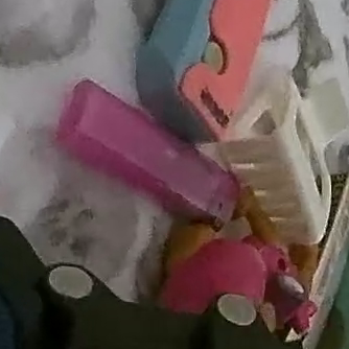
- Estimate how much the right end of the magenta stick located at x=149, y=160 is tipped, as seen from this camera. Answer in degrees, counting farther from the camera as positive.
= 42
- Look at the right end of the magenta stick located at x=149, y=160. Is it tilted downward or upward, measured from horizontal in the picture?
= Down.
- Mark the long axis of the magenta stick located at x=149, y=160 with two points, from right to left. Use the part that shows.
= x=233, y=214 and x=63, y=107
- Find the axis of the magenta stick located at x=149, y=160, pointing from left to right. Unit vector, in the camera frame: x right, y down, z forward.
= (0.63, 0.38, 0.68)
